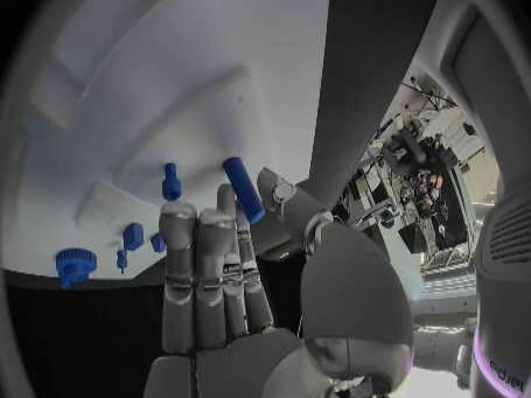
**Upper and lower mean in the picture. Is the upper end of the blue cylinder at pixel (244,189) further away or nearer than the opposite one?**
Further away.

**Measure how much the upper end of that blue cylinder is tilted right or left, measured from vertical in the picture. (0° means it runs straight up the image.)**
24° left.

